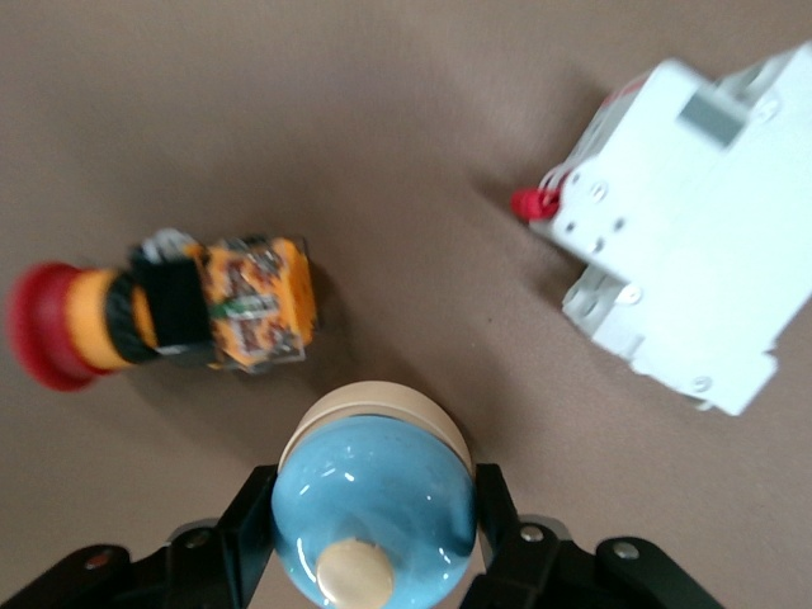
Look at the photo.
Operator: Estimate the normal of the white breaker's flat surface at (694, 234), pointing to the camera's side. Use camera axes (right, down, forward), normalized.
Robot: (-0.08, 0.21, -0.97)
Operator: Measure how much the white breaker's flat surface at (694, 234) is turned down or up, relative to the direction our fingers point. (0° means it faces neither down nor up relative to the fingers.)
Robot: 6 degrees down
